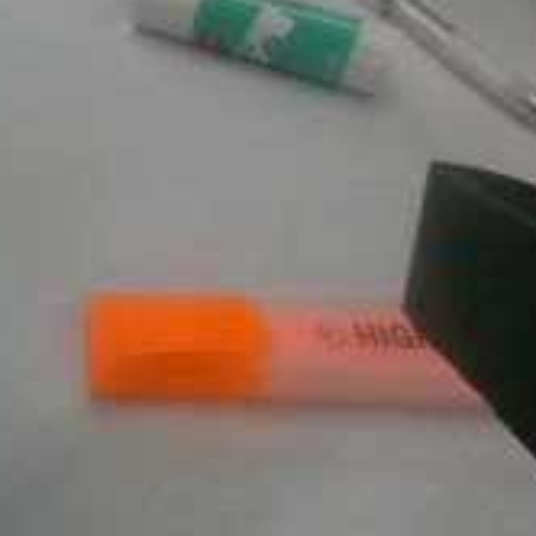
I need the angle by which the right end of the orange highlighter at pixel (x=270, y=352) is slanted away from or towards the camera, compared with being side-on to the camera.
21° away
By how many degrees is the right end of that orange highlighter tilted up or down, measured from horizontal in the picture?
4° down
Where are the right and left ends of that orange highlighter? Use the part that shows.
(x=485, y=366) and (x=87, y=340)
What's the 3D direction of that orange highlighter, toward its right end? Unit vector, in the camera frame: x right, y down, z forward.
x=0.94, y=0.04, z=0.33
